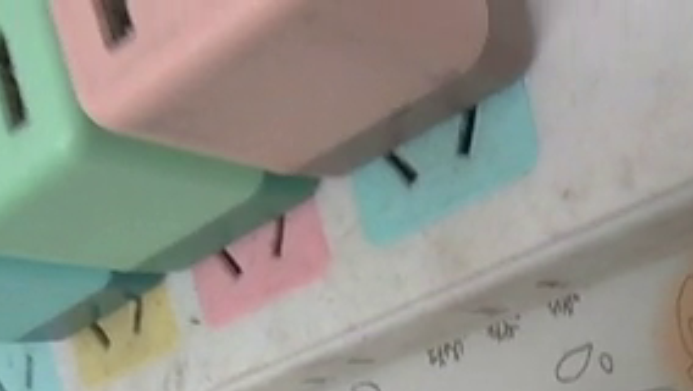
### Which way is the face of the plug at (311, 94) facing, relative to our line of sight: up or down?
Down

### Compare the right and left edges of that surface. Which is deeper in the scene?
Right

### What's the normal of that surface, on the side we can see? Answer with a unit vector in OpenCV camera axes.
(0.22, 0.93, -0.29)

